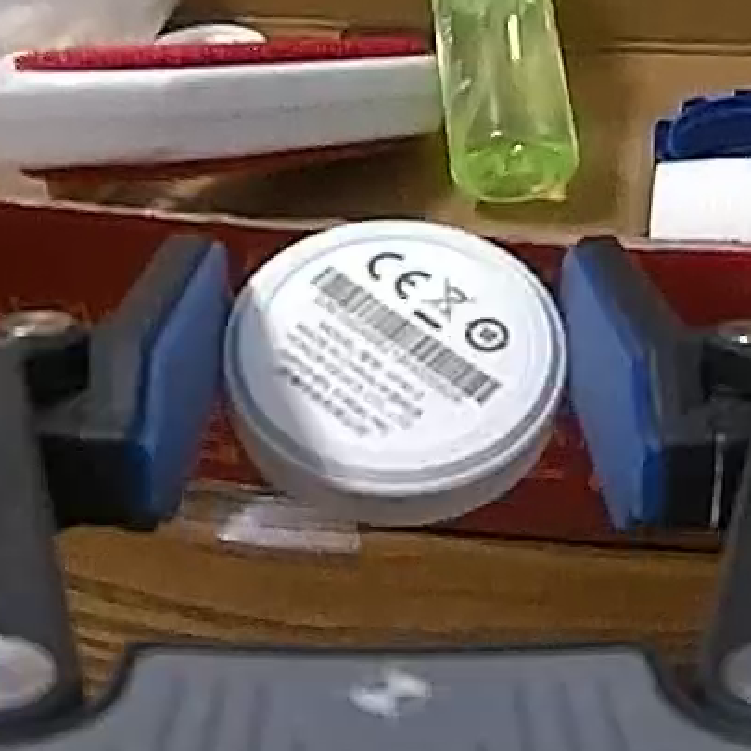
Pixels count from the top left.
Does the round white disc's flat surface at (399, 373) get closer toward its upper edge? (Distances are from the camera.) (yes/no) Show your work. Normal (right, down, forward): (-0.02, -0.58, -0.82)
Result: no
